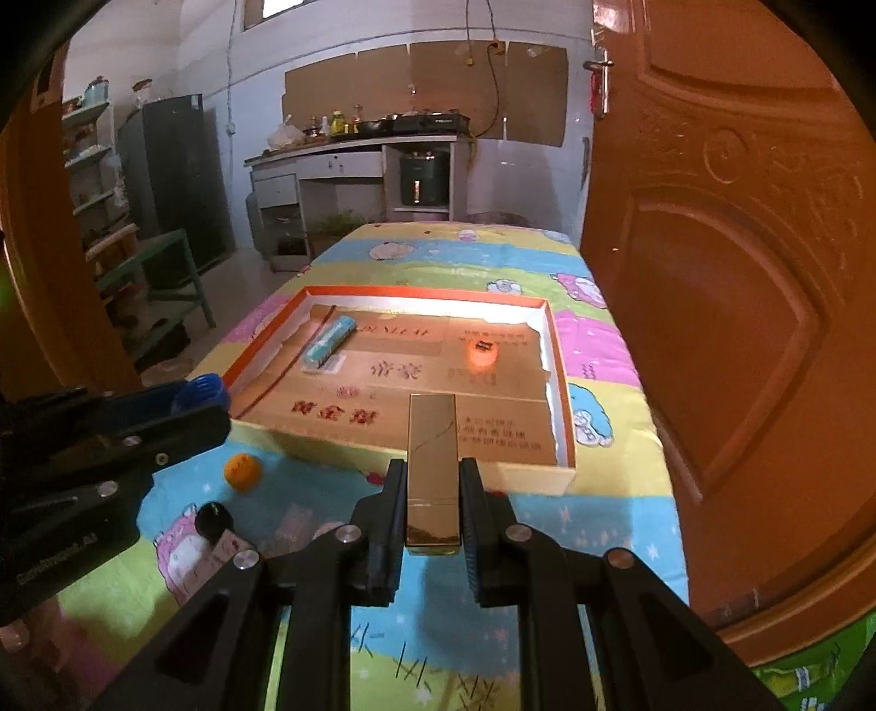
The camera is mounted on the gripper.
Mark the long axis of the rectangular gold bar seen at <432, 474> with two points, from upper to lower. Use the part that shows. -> <434, 394> and <431, 554>
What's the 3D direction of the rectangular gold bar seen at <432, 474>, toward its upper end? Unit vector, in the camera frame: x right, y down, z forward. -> x=0.00, y=-0.72, z=0.69
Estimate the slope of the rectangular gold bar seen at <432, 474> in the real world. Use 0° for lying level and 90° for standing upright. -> 9 degrees
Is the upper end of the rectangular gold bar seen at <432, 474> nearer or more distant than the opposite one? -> More distant
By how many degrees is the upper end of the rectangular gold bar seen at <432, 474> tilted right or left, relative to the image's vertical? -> 1 degree right
